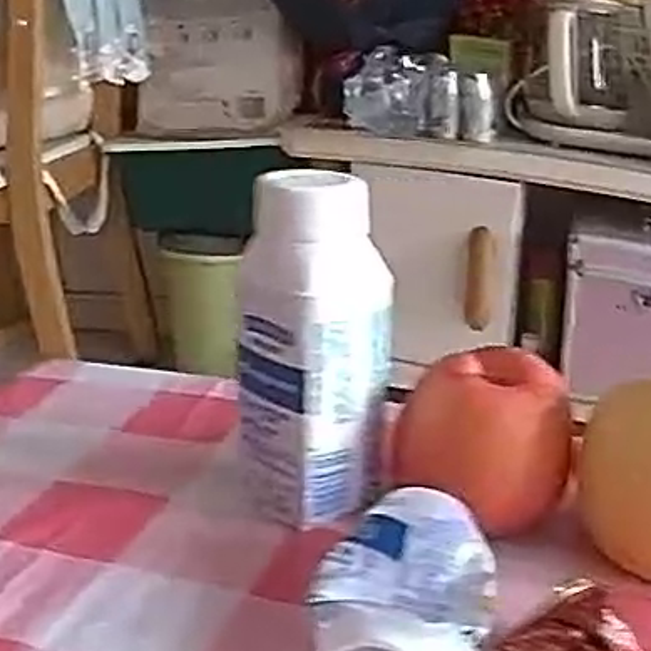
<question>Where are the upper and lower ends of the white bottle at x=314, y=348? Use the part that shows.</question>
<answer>x=304, y=169 and x=318, y=528</answer>
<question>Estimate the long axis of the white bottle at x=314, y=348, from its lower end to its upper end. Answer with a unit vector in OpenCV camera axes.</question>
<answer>(-0.02, -0.97, -0.26)</answer>
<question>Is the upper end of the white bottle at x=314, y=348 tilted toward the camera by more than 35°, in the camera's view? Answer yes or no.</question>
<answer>No.</answer>
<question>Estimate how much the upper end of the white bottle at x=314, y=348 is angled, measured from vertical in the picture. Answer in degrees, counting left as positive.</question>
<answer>2</answer>
